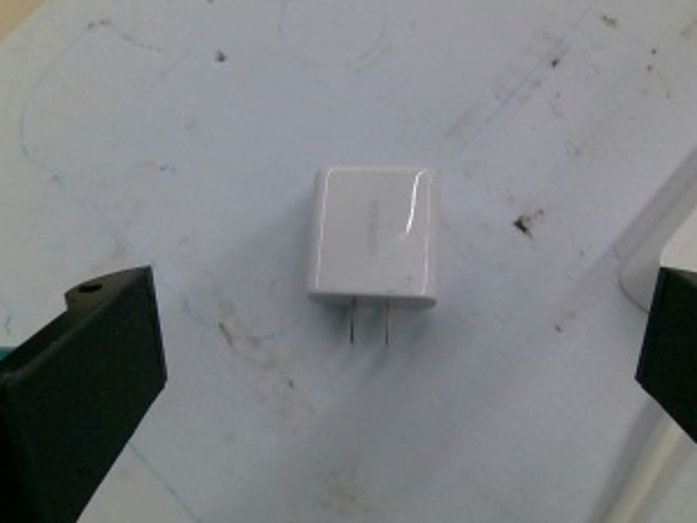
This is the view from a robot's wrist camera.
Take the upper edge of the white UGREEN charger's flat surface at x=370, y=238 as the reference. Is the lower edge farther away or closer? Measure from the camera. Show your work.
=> Normal (right, down, forward): x=-0.12, y=-0.25, z=-0.96
Result: Closer.
